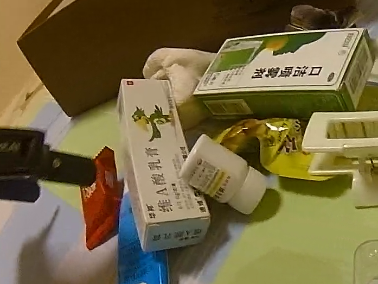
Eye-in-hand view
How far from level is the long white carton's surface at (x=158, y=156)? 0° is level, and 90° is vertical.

42°

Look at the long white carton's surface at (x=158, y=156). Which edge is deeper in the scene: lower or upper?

upper

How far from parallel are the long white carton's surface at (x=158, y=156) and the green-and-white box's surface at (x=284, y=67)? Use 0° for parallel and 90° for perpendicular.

48°

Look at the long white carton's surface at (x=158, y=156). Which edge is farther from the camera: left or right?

right

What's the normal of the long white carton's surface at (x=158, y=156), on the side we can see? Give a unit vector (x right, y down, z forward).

x=0.22, y=-0.73, z=-0.65

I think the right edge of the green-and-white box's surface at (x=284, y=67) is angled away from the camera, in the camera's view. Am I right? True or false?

false

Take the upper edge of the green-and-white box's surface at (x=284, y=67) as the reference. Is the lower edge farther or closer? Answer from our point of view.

closer

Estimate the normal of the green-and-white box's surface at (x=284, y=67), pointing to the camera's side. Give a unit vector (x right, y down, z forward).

x=-0.57, y=-0.56, z=-0.61

